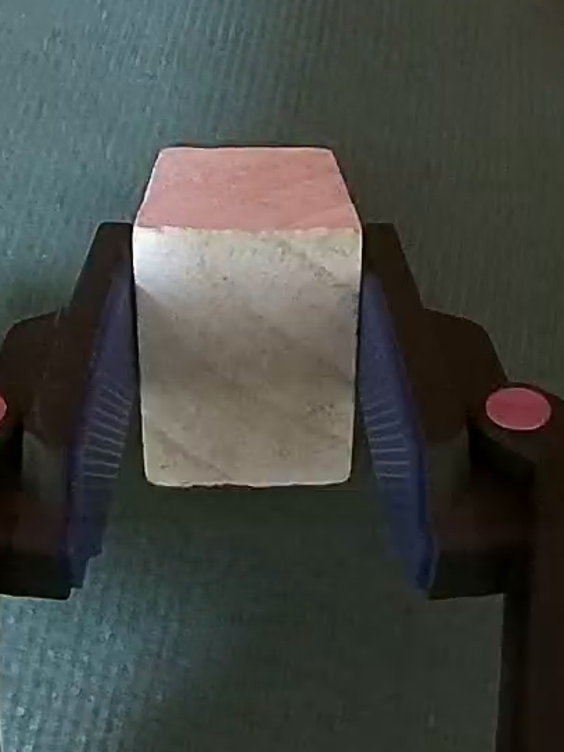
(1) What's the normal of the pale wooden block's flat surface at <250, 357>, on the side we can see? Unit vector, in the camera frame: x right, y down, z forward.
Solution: (0.07, 0.48, -0.88)
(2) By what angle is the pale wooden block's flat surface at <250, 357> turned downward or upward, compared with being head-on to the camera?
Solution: down by 27 degrees
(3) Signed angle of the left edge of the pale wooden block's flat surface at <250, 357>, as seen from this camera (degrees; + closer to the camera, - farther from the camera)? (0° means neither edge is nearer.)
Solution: 2
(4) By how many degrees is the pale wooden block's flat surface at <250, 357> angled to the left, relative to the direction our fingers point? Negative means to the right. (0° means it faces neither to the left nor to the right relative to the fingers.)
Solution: -2
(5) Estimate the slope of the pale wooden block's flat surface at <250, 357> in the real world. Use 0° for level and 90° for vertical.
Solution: 43 degrees
